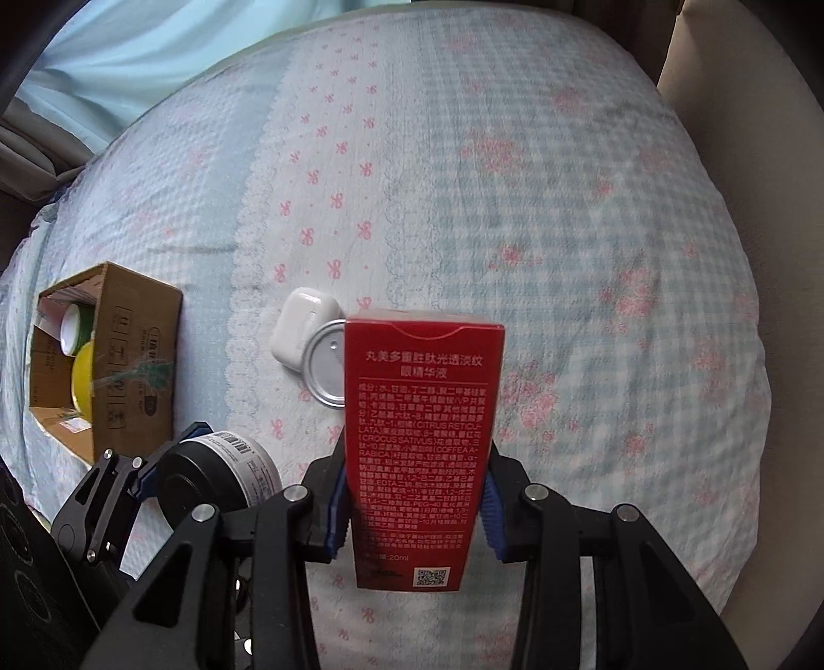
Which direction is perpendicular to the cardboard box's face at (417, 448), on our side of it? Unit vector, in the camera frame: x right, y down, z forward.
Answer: x=-0.03, y=0.10, z=-0.99
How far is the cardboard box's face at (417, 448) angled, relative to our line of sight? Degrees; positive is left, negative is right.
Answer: 1
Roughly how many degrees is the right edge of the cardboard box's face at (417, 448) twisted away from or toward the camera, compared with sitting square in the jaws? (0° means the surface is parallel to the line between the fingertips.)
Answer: 2° toward the camera.
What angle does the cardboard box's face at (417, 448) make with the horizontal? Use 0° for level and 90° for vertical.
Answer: 16°.
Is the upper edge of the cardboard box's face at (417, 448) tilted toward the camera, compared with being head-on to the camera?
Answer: Yes.
